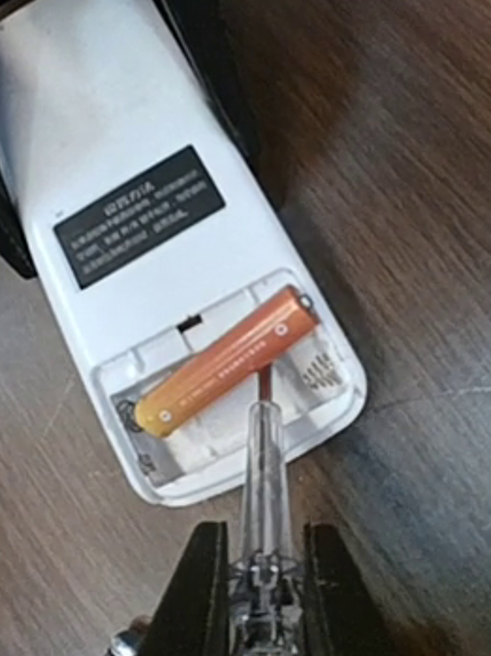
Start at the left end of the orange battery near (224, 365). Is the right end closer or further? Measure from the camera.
closer

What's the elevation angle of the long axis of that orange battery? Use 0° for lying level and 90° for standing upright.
5°

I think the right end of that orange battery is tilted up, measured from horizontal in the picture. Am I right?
yep

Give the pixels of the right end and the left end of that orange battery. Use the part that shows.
(310, 305) and (138, 424)

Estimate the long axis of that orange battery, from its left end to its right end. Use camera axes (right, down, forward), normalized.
(0.81, -0.57, -0.15)

